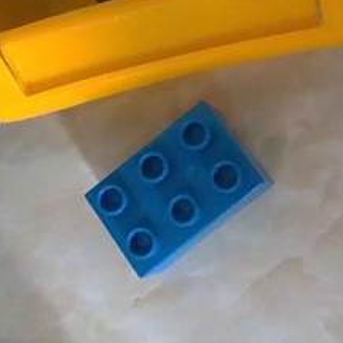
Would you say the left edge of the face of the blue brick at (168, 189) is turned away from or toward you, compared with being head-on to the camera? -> Away from me
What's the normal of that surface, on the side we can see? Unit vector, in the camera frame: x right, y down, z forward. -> x=-0.30, y=-0.11, z=-0.95
